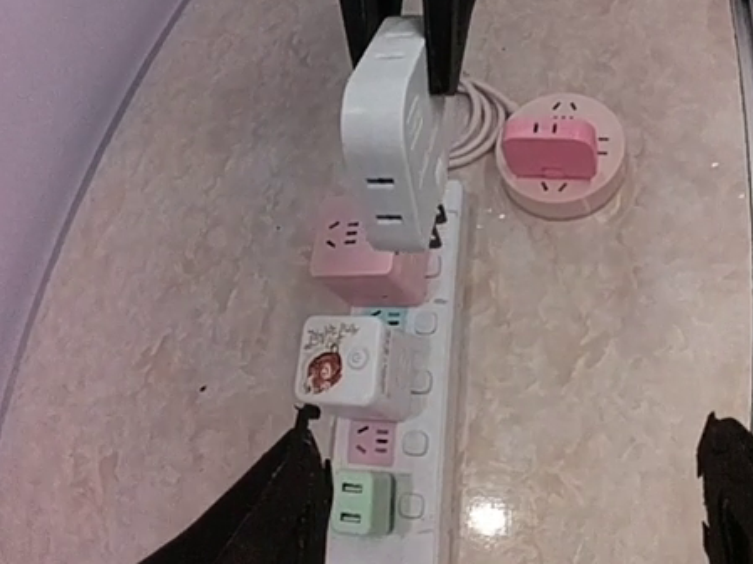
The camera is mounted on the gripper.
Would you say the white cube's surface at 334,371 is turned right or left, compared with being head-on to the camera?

Left.

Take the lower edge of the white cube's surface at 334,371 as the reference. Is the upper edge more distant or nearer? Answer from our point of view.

More distant.

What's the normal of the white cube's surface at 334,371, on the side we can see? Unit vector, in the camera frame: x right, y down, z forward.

[-0.39, -0.36, -0.85]

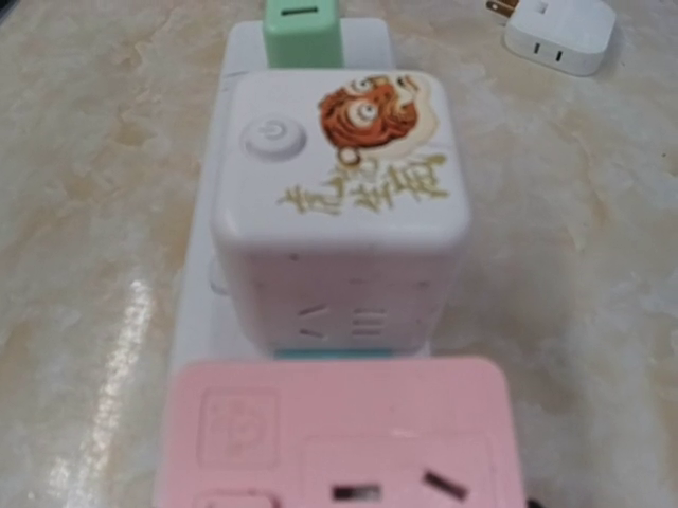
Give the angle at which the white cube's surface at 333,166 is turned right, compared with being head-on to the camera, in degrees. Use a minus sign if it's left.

0

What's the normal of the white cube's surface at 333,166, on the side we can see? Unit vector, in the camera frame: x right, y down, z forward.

[0.01, -0.55, -0.84]

